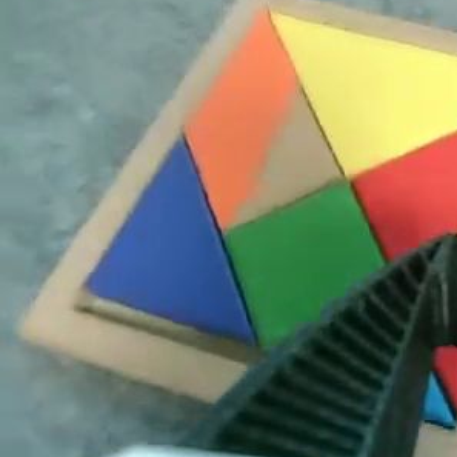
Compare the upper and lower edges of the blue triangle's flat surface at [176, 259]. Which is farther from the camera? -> Upper.
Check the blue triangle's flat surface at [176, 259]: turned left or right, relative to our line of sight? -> Left.
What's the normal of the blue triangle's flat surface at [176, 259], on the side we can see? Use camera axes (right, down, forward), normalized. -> [-0.40, -0.38, -0.83]
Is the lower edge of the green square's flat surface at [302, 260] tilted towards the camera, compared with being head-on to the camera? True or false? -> True.
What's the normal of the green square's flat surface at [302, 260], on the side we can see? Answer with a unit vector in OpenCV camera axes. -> [-0.31, -0.41, -0.86]
